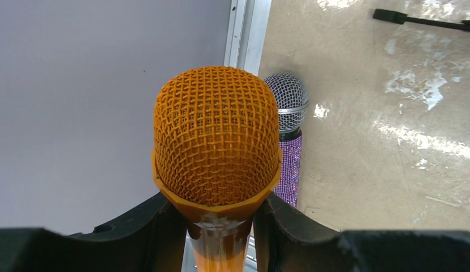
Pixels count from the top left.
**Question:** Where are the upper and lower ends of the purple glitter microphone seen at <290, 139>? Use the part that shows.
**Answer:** <291, 71> and <289, 206>

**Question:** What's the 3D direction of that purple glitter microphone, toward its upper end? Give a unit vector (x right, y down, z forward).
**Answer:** x=-0.09, y=-0.88, z=-0.47

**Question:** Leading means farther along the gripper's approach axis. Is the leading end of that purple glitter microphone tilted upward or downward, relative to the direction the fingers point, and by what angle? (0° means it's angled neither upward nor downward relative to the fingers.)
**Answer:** 70 degrees upward.

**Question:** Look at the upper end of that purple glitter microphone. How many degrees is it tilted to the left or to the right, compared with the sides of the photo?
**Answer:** 1 degree to the right.

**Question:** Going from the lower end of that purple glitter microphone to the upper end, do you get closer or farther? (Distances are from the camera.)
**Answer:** Closer.

